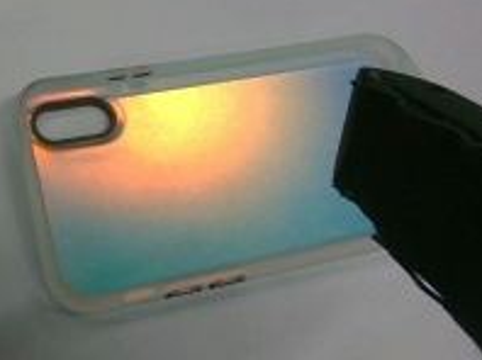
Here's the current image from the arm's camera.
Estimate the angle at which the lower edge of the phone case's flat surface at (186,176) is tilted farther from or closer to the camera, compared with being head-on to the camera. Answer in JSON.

{"direction": "closer", "degrees": 25}

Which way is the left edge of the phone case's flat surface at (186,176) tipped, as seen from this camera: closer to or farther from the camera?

Closer

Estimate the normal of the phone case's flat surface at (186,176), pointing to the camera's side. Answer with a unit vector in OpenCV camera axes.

x=0.34, y=-0.40, z=-0.85

